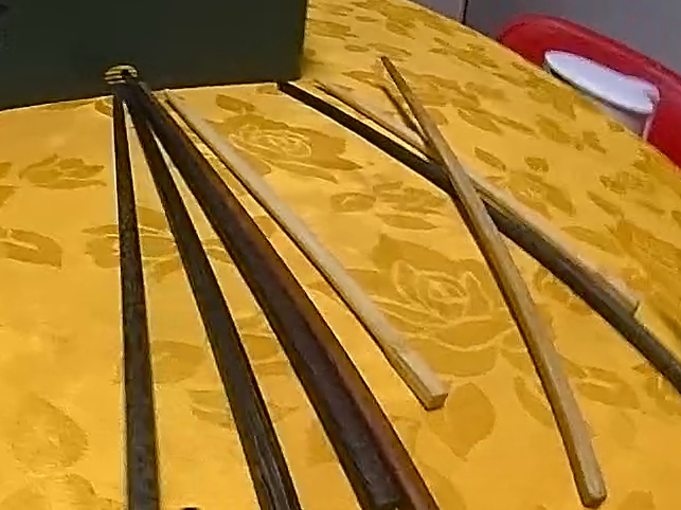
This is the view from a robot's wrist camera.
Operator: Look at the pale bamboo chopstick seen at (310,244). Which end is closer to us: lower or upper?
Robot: the lower end
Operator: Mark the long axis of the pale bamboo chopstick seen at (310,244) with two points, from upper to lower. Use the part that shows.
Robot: (165,94) and (439,407)
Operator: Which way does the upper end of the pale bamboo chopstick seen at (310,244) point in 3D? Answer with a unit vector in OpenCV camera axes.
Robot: [-0.52, -0.57, 0.64]
